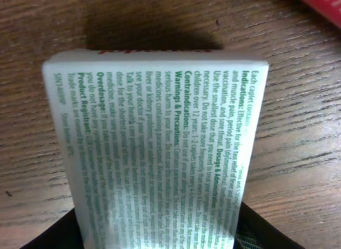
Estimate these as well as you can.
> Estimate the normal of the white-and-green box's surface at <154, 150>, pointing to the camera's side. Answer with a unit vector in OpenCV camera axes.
[0.07, 0.42, -0.91]
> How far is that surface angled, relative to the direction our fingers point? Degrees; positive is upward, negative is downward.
1
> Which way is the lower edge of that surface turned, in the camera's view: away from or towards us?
away from us
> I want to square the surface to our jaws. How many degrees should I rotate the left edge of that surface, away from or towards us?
turn it away from us by 3°
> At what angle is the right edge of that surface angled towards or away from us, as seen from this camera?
0°
